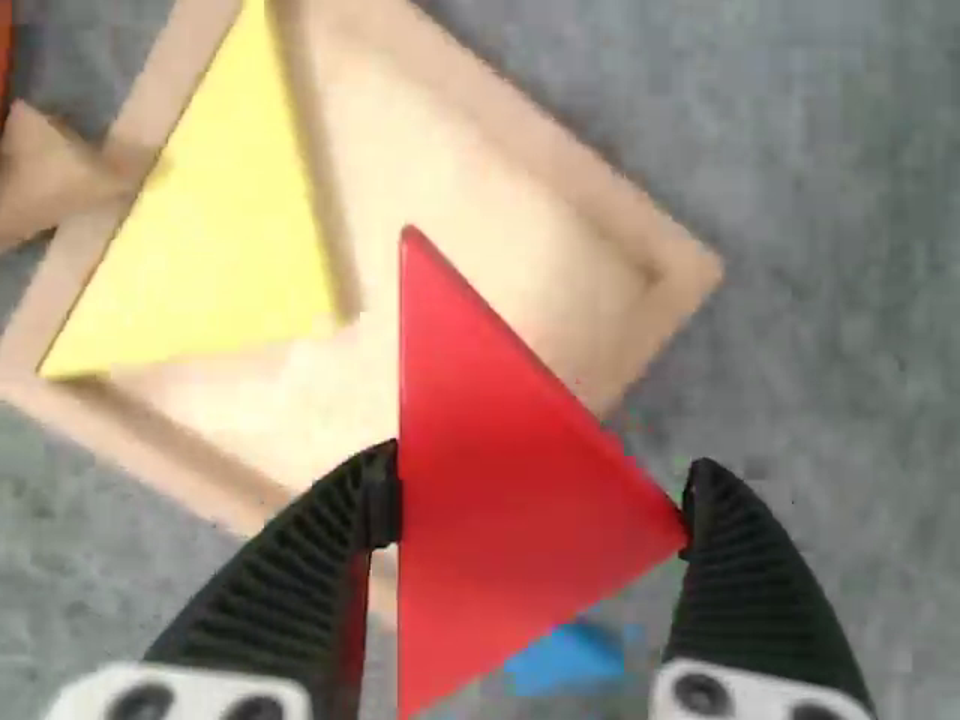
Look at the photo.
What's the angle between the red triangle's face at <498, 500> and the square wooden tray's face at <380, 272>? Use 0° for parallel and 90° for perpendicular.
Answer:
8°.
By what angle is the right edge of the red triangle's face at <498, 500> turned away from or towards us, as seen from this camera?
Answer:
1° towards.
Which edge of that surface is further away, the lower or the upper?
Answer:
Lower.
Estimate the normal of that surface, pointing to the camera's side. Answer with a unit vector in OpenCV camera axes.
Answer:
[-0.04, 0.43, -0.90]
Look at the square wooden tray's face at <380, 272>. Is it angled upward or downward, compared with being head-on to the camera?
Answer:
Down.
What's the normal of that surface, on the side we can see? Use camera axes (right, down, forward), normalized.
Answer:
[0.02, 0.31, -0.95]
